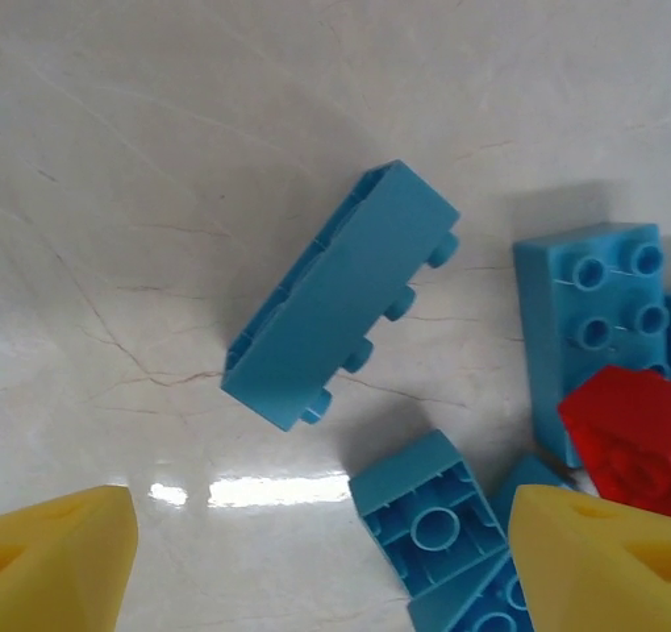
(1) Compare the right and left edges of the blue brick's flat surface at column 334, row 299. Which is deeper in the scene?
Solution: The right edge
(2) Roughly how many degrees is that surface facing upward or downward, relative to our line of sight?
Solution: 9 degrees downward
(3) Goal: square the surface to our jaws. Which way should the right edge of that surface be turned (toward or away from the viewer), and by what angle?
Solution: Turn it 7 degrees toward the viewer
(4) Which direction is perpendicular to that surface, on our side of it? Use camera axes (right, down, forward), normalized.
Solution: [0.14, 0.19, -0.97]
